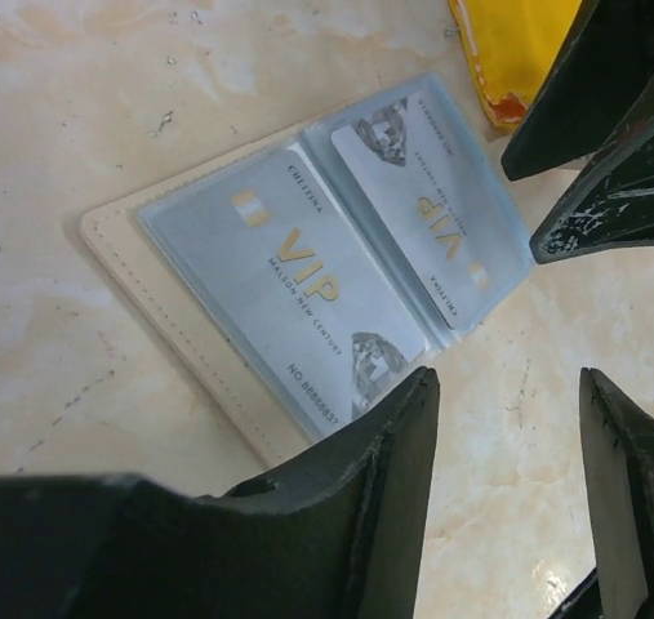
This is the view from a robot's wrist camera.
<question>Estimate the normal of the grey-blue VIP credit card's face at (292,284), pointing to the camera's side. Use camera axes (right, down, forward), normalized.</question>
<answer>[0.46, -0.18, -0.87]</answer>
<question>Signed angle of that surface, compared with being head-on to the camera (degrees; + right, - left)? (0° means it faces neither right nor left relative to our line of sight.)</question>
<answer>25</answer>
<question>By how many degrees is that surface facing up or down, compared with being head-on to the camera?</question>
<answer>14° up</answer>
